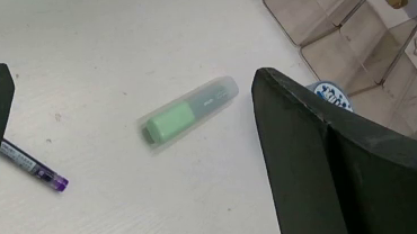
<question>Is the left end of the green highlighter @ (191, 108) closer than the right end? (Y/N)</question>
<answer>Y</answer>
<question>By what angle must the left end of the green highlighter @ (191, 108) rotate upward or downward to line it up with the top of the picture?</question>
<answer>Turn it 30 degrees up.</answer>
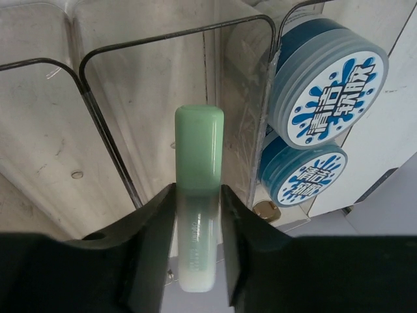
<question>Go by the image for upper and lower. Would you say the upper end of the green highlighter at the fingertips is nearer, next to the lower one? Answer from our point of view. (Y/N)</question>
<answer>Y</answer>
